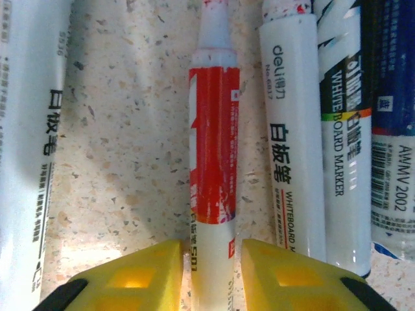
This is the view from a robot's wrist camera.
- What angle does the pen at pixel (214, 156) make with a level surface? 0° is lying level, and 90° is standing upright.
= 1°
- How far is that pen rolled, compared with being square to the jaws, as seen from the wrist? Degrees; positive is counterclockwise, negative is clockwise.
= 0
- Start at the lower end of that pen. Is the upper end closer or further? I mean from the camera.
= closer
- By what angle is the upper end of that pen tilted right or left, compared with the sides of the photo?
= 0°
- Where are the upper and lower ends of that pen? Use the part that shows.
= (213, 0) and (214, 310)
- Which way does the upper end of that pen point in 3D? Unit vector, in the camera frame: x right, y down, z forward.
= x=-0.01, y=-0.98, z=-0.22
